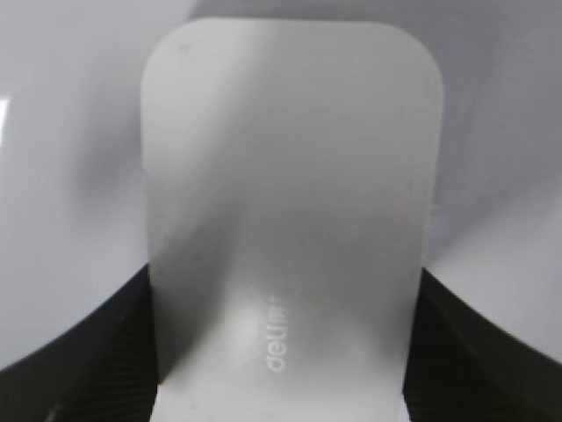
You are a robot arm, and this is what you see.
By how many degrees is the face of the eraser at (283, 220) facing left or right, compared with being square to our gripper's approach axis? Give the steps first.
Normal (right, down, forward): x=-0.08, y=0.26, z=-0.96
Fingers: x=-0.02, y=-0.45, z=0.89
Result: 6° left
